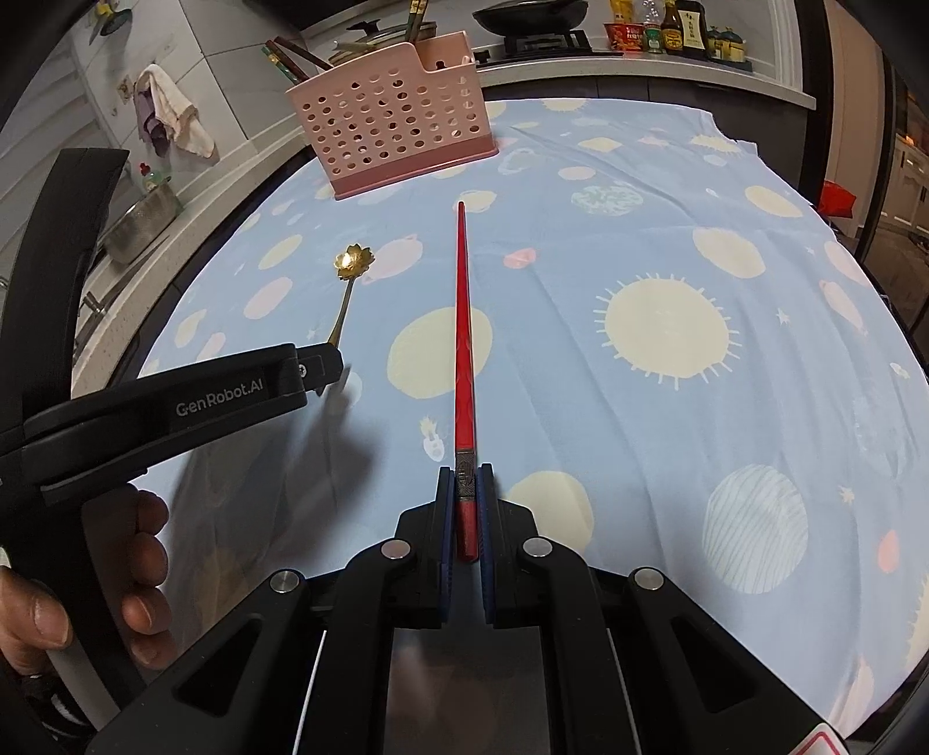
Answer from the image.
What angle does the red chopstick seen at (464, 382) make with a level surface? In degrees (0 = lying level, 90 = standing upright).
1°
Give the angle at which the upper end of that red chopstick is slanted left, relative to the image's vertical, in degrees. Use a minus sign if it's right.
1
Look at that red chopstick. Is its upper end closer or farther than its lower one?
farther
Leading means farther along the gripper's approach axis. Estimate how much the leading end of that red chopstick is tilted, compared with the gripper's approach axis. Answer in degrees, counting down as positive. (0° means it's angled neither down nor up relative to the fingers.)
-39
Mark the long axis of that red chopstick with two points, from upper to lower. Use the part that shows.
(461, 202) and (467, 561)
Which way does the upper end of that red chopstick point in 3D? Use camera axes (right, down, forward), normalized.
x=-0.01, y=-0.79, z=0.61
